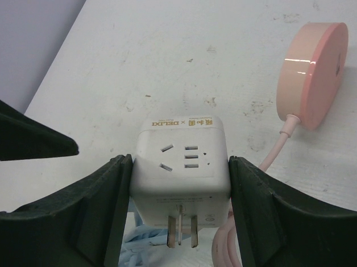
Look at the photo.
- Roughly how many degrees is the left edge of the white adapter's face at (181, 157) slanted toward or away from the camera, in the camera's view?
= 7 degrees away
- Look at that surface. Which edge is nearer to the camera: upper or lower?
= Lower
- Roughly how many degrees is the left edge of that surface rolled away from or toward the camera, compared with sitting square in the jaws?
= 5 degrees away
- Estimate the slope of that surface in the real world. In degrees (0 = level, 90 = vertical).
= 29 degrees
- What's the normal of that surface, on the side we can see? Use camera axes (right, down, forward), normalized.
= x=-0.10, y=-0.65, z=-0.75
